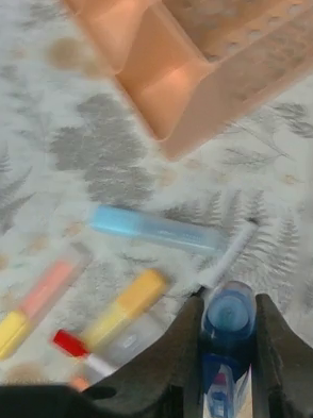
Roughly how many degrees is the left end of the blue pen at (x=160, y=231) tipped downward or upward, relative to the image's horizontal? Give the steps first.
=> Ends: left (x=92, y=214); right (x=225, y=246)
Result: Up by 14°.
